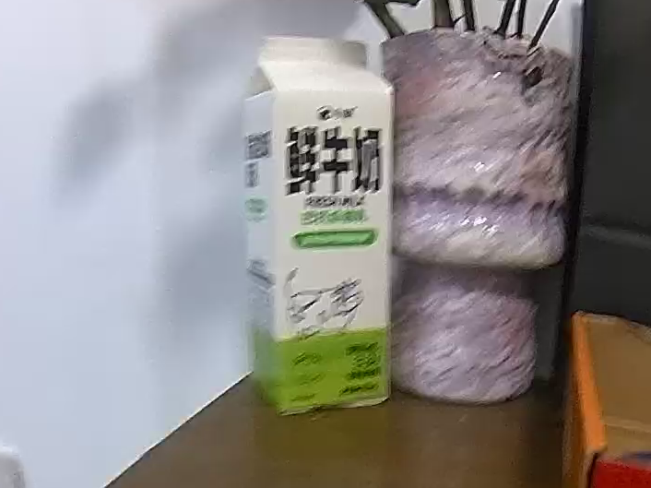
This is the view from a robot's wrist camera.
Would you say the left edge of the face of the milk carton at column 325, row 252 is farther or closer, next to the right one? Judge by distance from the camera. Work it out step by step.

Normal (right, down, forward): x=0.33, y=0.10, z=-0.94
Result: closer

